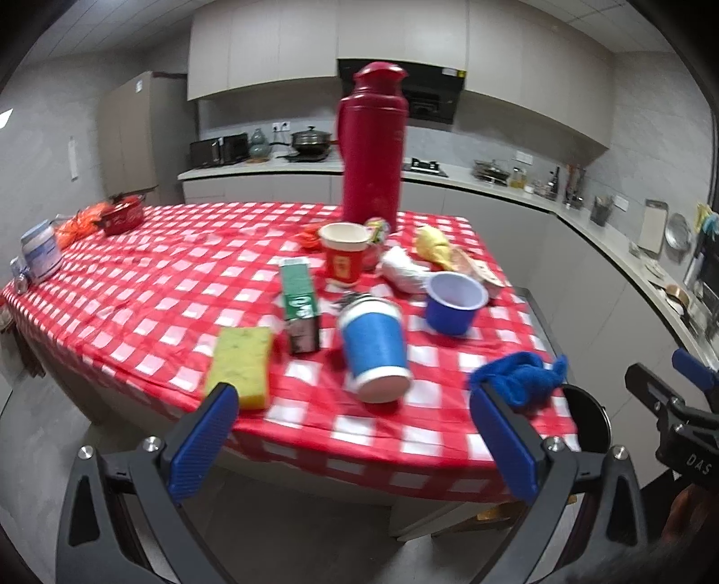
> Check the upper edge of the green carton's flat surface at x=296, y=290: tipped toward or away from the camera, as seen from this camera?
Away from the camera
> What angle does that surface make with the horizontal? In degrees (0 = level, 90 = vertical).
1 degree
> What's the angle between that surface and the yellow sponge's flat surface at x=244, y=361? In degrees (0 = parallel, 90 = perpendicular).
3 degrees
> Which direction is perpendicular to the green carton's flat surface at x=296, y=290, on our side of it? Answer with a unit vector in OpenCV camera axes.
x=0.07, y=-0.81, z=-0.58
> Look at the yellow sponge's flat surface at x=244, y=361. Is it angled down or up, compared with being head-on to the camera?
Up
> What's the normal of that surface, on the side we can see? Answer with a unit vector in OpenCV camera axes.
x=0.06, y=-0.84, z=-0.54
